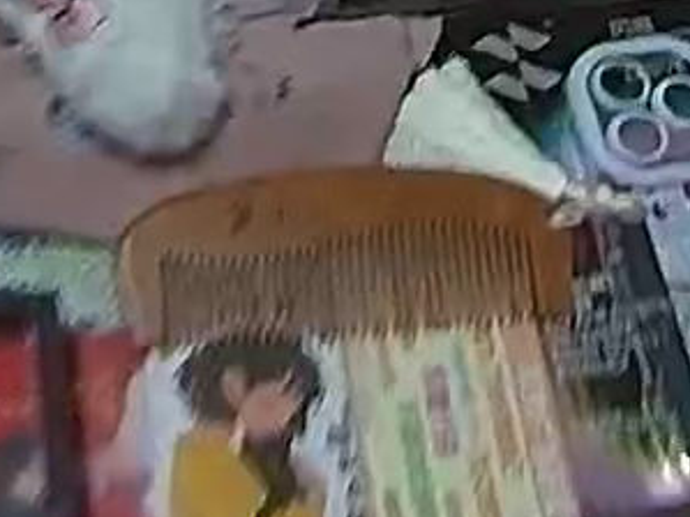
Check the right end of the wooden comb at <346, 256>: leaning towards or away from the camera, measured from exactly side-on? away
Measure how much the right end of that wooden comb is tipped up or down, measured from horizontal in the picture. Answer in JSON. {"direction": "up", "degrees": 2}
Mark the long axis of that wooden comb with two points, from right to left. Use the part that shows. <571, 241> and <121, 260>
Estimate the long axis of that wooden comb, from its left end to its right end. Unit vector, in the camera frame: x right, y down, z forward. [0.99, -0.03, 0.16]
